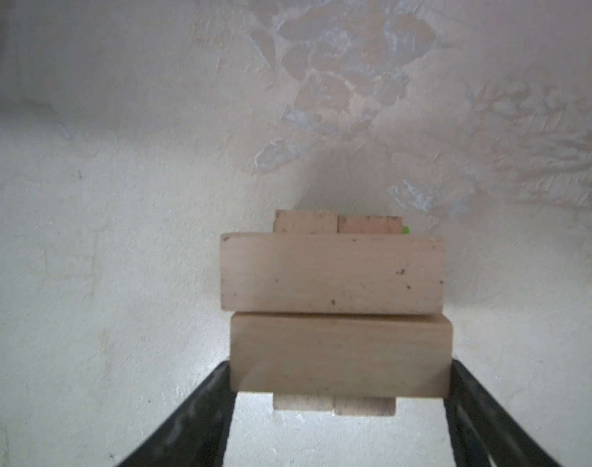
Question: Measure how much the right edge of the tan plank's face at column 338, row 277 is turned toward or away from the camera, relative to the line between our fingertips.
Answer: 1° toward

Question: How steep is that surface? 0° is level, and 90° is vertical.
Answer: 1°

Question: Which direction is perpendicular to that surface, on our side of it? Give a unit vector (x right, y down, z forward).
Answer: [-0.17, 0.05, -0.98]

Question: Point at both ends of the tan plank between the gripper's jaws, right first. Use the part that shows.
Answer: column 445, row 276 and column 218, row 273

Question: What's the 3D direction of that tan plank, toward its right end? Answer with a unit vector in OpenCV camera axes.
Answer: [0.99, 0.01, -0.17]

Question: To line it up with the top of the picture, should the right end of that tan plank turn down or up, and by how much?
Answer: Turn it 1° up

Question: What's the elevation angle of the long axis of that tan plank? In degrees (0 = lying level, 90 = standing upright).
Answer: 0°

